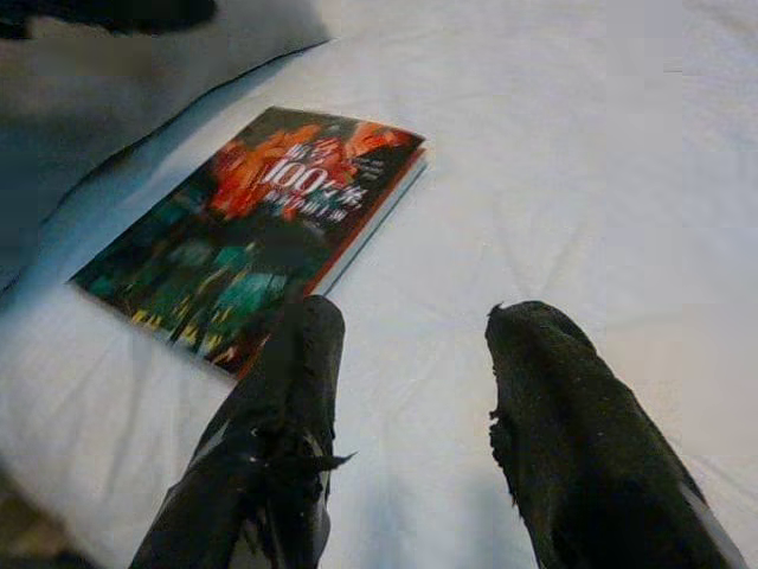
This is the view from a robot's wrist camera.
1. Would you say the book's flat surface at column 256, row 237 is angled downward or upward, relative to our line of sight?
Upward
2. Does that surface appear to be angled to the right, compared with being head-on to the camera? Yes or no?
No
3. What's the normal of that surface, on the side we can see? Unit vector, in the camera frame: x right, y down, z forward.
x=-0.15, y=-0.60, z=-0.78
